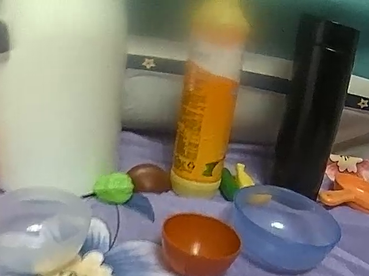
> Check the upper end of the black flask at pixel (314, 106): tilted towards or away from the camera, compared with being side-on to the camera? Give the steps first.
Ends: upper (329, 20); lower (294, 193)
Axis, lower to upper (right, down, forward): [0.11, -0.95, -0.30]
Result: Towards
